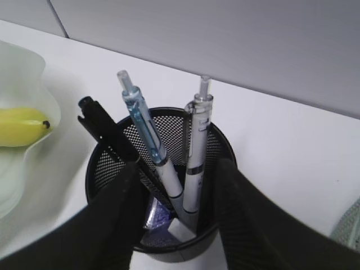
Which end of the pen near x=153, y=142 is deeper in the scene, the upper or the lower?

lower

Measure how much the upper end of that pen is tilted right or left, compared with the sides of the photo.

25 degrees left

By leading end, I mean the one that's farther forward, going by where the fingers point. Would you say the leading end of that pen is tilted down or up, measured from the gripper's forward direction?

down

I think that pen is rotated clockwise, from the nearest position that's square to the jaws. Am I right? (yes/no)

no

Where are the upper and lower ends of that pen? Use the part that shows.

x=120, y=71 and x=186, y=215

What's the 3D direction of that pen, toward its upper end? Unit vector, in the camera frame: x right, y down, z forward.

x=-0.26, y=-0.71, z=-0.66

